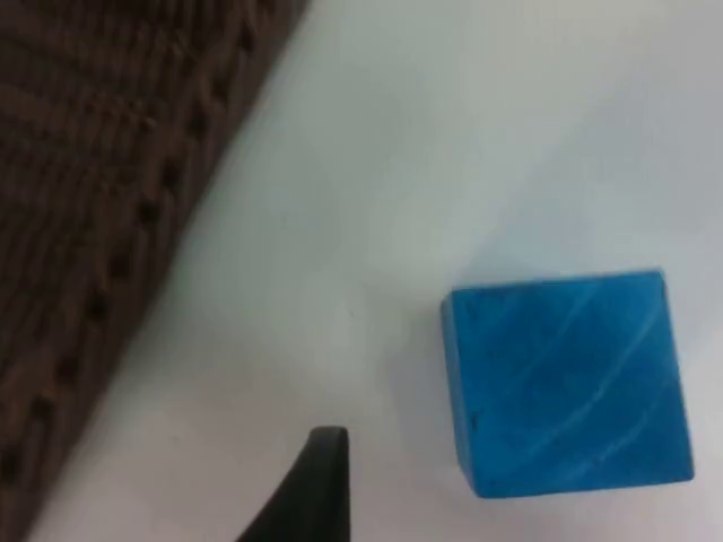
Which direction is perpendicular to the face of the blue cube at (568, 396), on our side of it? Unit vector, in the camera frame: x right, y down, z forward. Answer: (-0.07, -0.14, -0.99)
